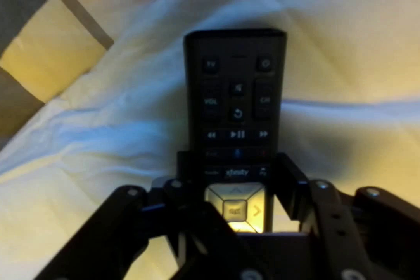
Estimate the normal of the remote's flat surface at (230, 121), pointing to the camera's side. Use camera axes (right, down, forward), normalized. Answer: (0.10, 0.23, -0.97)
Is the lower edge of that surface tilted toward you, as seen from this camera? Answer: no
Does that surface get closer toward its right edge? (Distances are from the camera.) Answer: no
